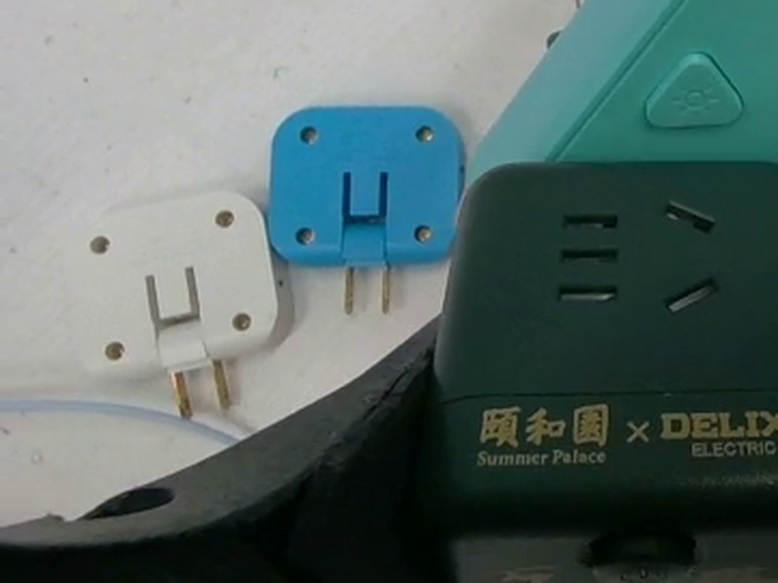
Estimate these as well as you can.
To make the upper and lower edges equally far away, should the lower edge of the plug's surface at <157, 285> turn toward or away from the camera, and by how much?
turn it away from the camera by 4°

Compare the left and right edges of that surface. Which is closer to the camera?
the right edge

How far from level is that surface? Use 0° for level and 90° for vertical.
0°

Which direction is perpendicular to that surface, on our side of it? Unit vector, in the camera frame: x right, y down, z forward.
(-0.22, -0.05, -0.97)

